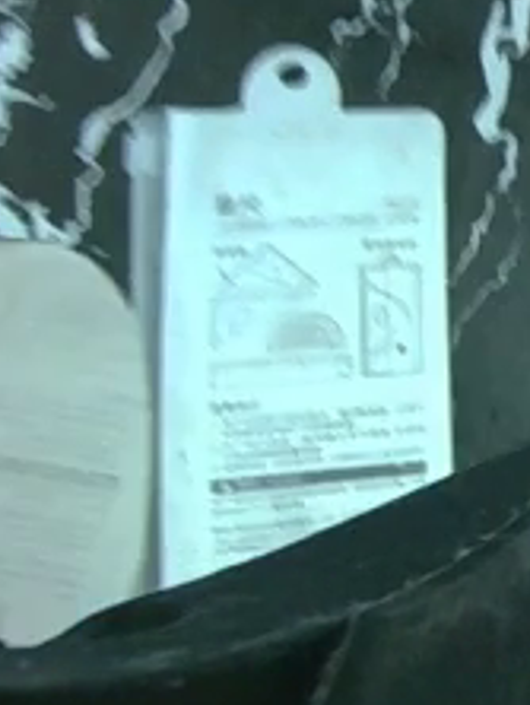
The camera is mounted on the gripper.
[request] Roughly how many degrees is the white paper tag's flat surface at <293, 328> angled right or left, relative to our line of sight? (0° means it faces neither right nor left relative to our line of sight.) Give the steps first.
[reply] Normal (right, down, forward): [-0.17, -0.11, -0.98]
Result: 9° left
